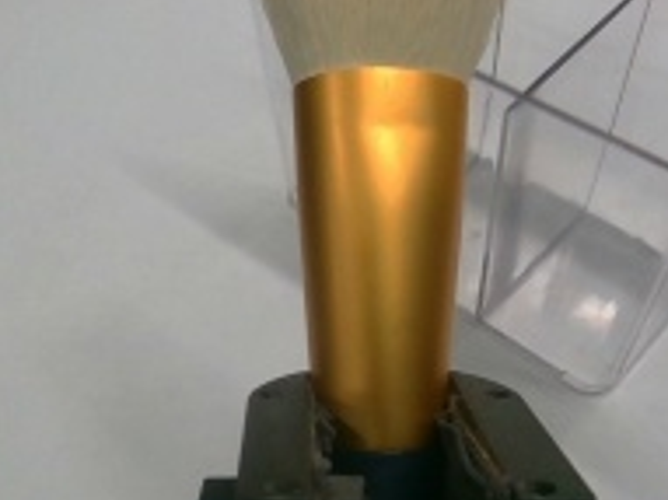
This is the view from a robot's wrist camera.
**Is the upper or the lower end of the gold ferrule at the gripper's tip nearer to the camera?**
The upper end

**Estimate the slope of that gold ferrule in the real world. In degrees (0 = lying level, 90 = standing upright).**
46°

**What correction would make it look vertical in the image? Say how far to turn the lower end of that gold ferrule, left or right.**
0°

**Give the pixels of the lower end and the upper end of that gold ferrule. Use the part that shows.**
379,449 and 380,68

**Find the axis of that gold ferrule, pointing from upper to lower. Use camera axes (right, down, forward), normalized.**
[0.02, 0.99, 0.11]

